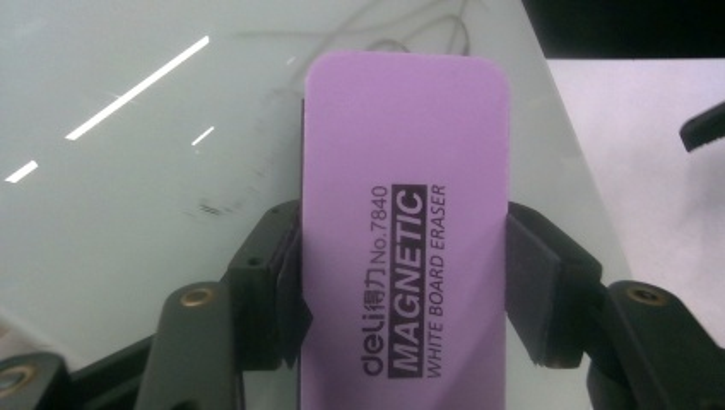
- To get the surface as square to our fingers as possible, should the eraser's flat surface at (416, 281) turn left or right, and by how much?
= turn it 4° left
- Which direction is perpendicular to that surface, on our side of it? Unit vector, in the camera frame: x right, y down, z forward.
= (0.06, -0.08, -1.00)
